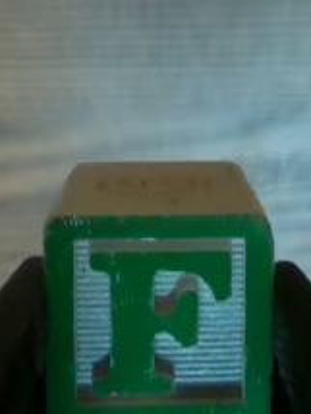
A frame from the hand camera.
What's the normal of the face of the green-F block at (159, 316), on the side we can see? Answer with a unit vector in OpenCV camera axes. x=0.01, y=0.27, z=-0.96
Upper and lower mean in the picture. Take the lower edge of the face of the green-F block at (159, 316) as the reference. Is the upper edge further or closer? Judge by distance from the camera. closer
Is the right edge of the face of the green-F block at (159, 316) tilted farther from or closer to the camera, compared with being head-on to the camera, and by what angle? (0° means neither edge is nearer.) 1° farther from the camera
